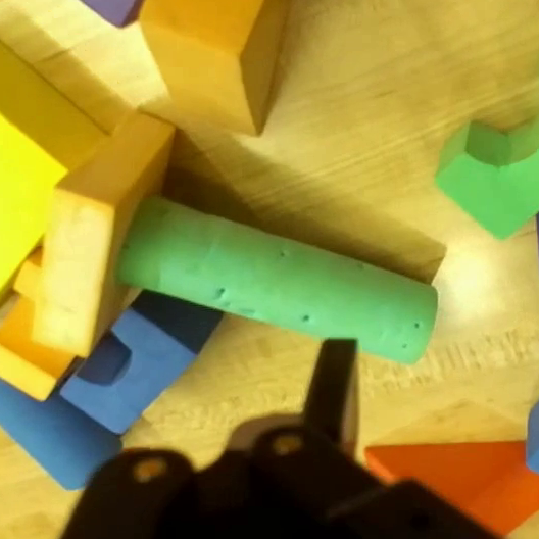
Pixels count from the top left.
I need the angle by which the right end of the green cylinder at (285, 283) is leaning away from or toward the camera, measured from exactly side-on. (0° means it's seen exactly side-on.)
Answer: 0°
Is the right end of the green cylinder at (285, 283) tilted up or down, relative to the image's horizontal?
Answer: down
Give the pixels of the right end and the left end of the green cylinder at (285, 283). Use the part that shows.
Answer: (433, 326) and (126, 236)
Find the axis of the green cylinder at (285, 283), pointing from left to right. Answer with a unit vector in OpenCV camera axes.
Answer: (0.96, 0.29, -0.02)
